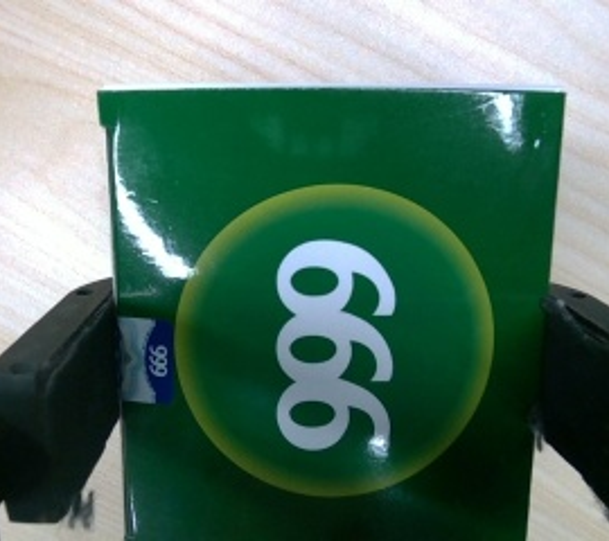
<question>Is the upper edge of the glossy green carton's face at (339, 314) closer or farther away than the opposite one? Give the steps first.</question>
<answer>Normal (right, down, forward): (0.05, 0.15, -0.99)
Result: Closer</answer>
